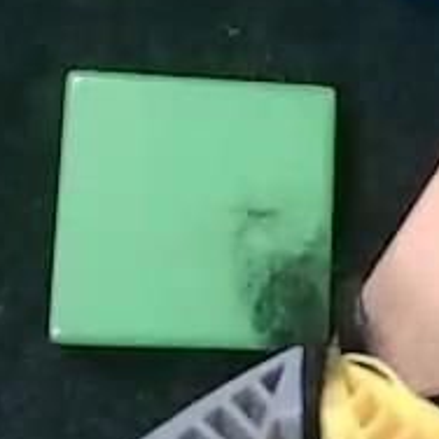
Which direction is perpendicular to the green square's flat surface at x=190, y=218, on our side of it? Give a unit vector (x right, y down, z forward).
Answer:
x=-0.02, y=-0.11, z=-0.99
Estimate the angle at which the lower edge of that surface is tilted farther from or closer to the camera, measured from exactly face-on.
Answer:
6 deg closer
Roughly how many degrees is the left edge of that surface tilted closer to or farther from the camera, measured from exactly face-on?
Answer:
3 deg farther
